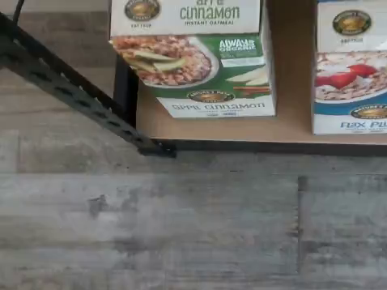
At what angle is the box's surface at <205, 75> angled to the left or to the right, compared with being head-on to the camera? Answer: 5° to the left
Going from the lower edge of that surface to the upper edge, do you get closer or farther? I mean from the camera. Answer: closer
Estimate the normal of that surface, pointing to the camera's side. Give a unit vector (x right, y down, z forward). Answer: (-0.03, 0.96, -0.26)
